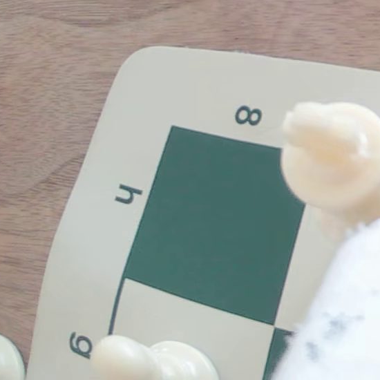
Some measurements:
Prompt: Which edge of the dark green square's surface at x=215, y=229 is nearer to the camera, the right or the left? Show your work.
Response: Normal (right, down, forward): x=-0.41, y=-0.37, z=-0.83
Result: Right.

